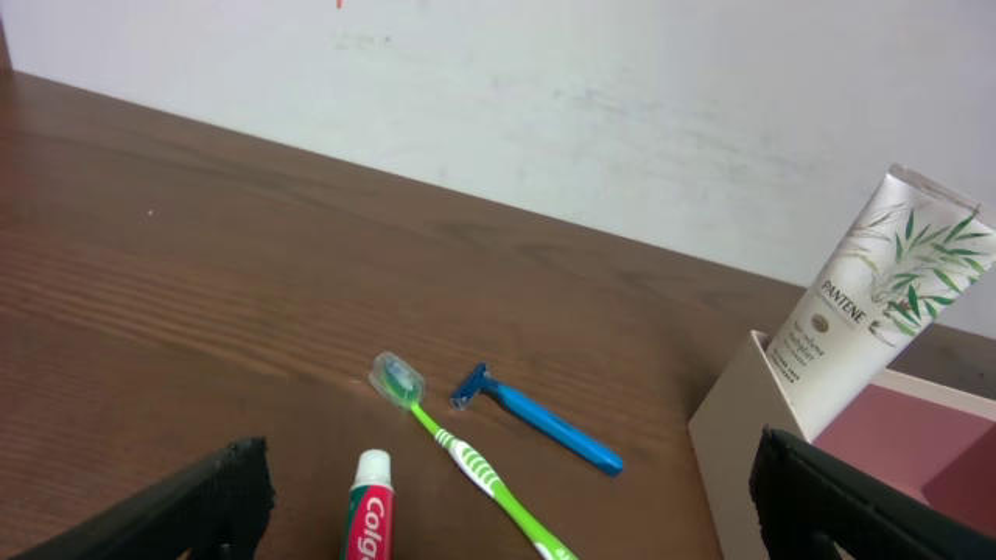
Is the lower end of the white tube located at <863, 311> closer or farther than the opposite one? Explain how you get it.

Ends: lower <778, 418>; upper <962, 186>
Axis, upper to lower (right, down, forward): [-0.27, 0.82, 0.50]
Result: farther

